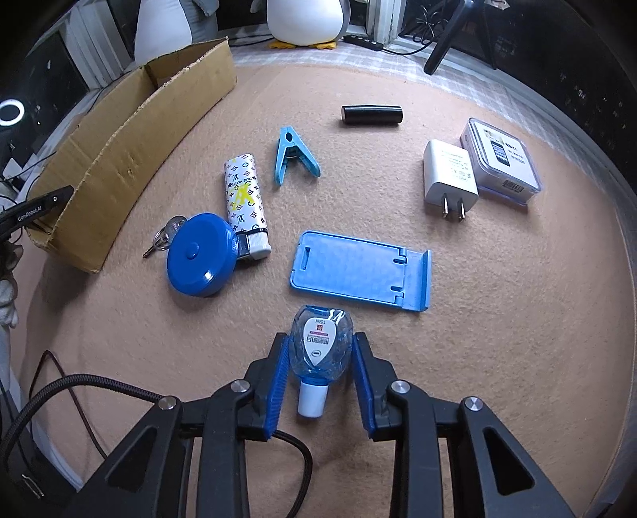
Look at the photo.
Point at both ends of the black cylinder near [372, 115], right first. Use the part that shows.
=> [403, 116] and [341, 116]
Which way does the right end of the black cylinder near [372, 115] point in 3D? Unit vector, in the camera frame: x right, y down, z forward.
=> (0.99, -0.14, 0.02)
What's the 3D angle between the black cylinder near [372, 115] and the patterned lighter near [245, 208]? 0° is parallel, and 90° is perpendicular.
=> 79 degrees
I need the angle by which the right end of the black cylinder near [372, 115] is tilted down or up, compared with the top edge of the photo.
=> 0 degrees
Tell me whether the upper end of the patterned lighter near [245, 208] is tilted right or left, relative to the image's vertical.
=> left
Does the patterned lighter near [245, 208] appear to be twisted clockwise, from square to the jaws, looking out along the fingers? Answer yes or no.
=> no
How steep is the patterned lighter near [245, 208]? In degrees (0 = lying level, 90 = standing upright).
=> 1 degree
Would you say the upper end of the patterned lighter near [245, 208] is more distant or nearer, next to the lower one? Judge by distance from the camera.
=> more distant
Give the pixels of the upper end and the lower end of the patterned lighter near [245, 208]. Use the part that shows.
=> [234, 156] and [258, 260]
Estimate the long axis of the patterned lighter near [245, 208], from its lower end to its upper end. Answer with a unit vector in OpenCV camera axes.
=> (-0.32, -0.88, 0.34)
